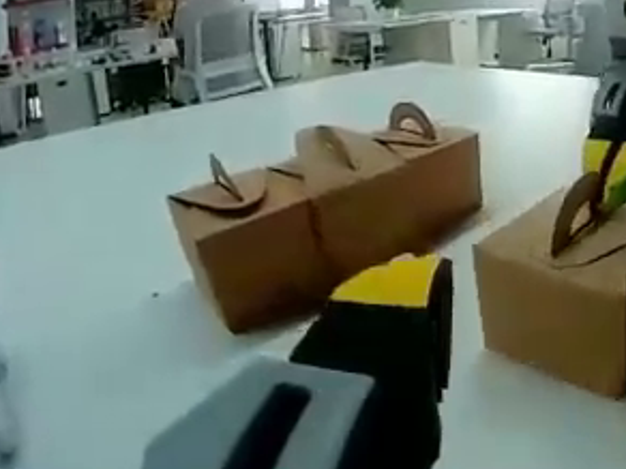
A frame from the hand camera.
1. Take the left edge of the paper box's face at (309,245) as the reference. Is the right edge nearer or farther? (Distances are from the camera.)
farther
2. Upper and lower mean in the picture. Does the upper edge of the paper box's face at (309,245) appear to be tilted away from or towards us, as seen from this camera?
towards
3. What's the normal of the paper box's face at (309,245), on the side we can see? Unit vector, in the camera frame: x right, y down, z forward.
x=0.47, y=0.34, z=-0.81
